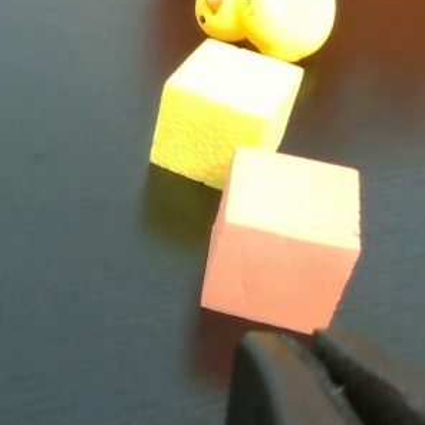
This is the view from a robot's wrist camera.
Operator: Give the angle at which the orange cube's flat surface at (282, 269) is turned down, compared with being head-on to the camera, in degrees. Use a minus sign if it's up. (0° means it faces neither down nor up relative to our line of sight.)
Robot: 39
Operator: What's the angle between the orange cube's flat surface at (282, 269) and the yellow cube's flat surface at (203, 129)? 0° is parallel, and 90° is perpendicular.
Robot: 14 degrees.
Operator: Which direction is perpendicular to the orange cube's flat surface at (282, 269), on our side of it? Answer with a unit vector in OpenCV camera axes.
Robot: (-0.15, 0.58, -0.80)
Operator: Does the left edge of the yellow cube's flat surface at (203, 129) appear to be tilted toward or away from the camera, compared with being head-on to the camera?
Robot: Away.
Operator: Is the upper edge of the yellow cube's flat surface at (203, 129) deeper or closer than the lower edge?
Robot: Closer.
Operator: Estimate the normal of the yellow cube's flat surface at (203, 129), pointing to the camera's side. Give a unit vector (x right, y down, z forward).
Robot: (-0.38, 0.54, -0.75)
